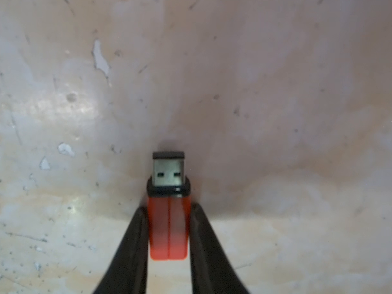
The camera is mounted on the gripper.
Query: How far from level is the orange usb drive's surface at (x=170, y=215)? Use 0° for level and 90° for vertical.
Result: 13°.
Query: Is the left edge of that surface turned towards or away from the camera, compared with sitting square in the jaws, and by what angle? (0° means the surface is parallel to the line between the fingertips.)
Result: Towards by 5°.
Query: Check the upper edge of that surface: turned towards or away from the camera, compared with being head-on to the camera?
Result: Towards.
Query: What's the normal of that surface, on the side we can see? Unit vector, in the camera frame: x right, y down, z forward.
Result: [0.20, 0.40, -0.89]
